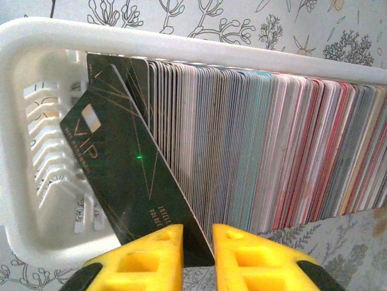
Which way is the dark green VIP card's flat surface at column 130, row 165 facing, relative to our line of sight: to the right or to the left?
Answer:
left
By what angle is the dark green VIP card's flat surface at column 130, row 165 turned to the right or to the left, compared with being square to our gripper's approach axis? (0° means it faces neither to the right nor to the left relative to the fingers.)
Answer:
left by 8 degrees
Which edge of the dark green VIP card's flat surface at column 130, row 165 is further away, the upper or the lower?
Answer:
lower
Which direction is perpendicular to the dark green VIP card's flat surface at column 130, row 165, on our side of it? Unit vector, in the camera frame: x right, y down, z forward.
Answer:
[-0.13, 0.28, -0.95]
